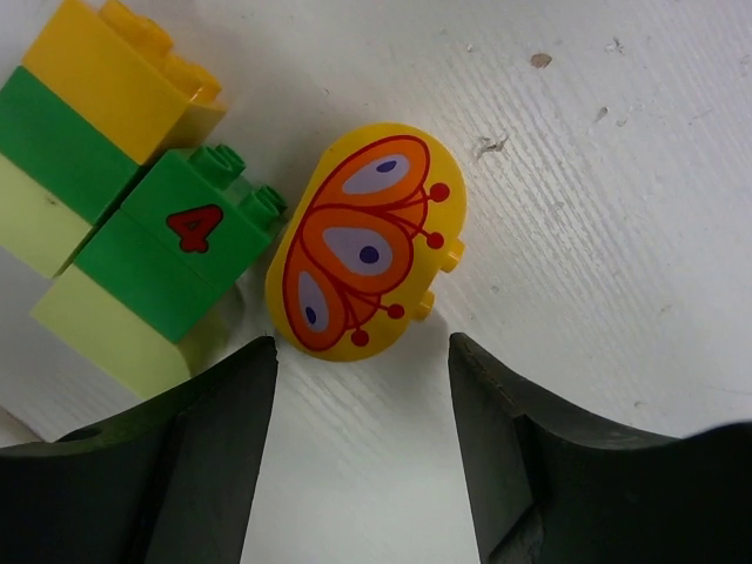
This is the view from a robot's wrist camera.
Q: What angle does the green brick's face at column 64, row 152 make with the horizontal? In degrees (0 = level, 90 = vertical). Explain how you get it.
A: Normal (right, down, forward): x=0.04, y=0.30, z=-0.95
Up: x=0.04, y=0.30, z=-0.95
Result: 0°
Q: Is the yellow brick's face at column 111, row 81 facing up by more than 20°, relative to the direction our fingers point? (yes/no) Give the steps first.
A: Normal (right, down, forward): x=0.05, y=0.29, z=-0.96
Fingers: x=0.00, y=-0.76, z=0.65
Result: yes
